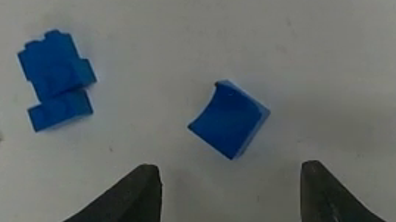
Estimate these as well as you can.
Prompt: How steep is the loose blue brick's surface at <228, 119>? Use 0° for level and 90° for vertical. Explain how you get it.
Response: Normal (right, down, forward): x=-0.39, y=-0.06, z=-0.92
Up: x=-0.36, y=0.09, z=-0.93
Result: 9 degrees

